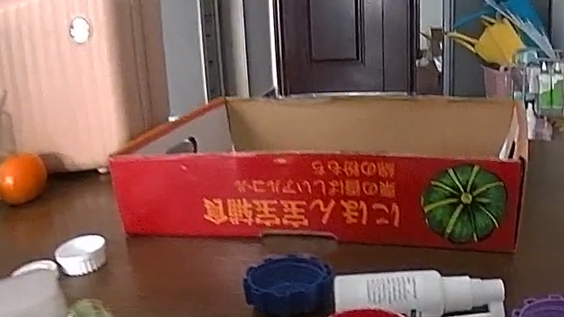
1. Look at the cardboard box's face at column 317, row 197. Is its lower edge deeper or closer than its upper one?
deeper
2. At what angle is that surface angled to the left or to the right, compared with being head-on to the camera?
18 deg to the left
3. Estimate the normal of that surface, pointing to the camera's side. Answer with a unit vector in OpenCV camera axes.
[-0.33, 0.34, -0.88]
